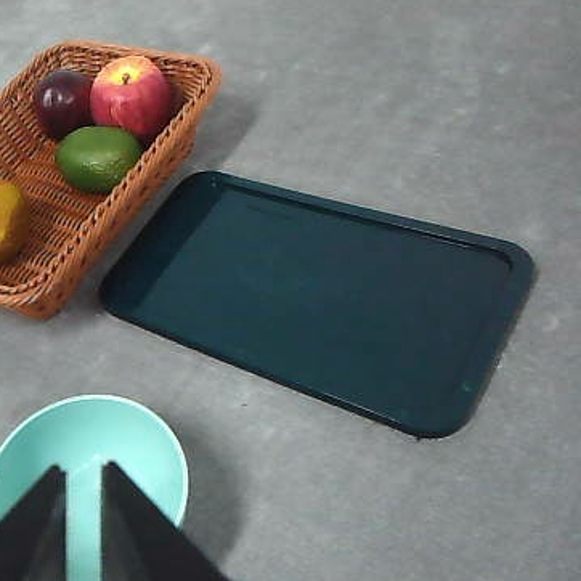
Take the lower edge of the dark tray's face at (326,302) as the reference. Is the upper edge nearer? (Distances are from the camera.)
no
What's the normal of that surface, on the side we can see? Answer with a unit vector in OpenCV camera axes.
[-0.04, -0.64, -0.77]
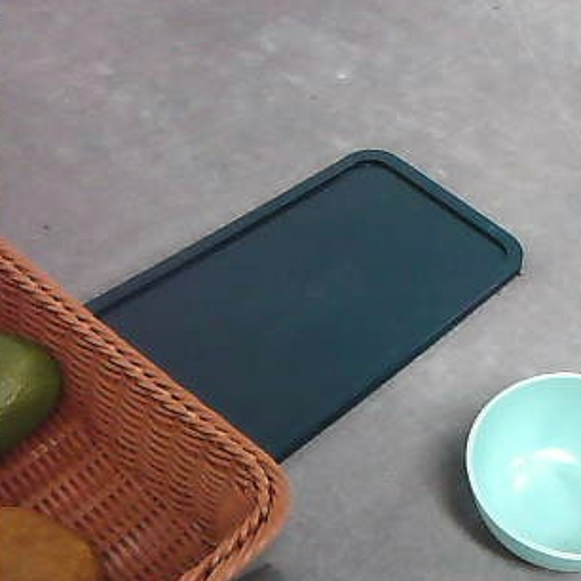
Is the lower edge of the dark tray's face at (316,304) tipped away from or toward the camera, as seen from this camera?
toward the camera
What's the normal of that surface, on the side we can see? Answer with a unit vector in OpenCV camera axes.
[-0.06, -0.67, -0.74]
